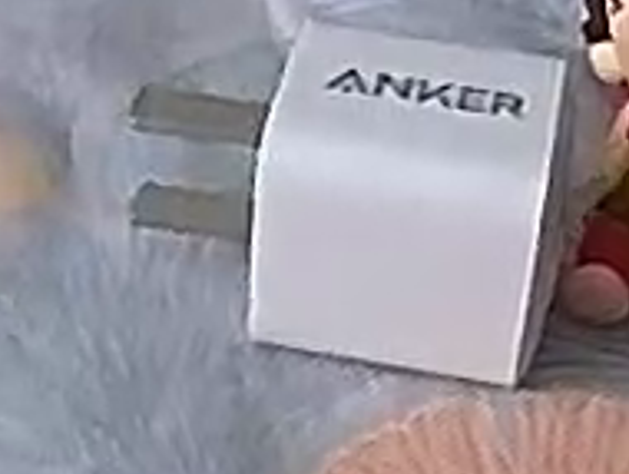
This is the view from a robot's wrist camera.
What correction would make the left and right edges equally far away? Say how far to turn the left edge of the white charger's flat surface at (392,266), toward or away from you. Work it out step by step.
Normal (right, down, forward): (-0.19, 0.59, -0.78)
Result: Turn it 12 deg toward me
